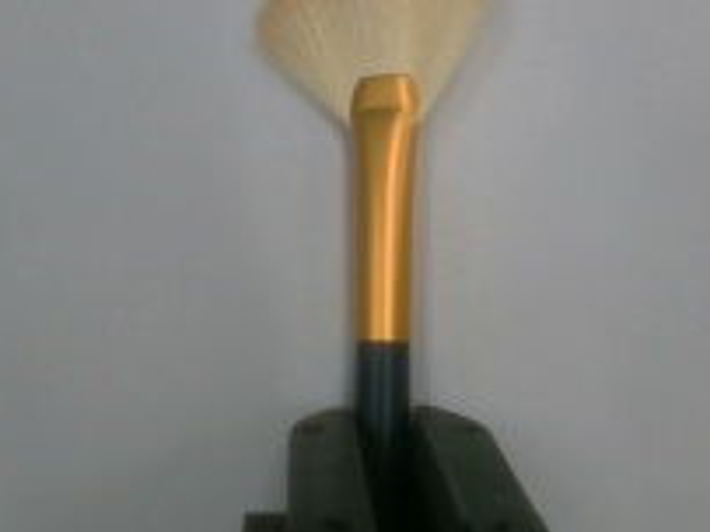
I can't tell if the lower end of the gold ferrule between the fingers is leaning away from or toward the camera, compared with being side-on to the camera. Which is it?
Toward the camera.
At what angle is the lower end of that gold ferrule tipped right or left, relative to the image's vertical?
Left by 1 degree.
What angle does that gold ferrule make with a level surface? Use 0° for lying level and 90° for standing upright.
0 degrees.
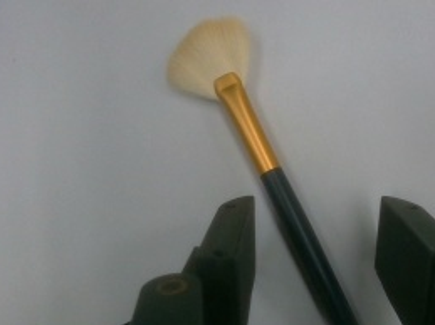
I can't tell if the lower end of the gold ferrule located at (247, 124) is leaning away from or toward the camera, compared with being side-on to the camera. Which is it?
Toward the camera.
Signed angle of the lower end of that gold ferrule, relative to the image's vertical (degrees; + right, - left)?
26
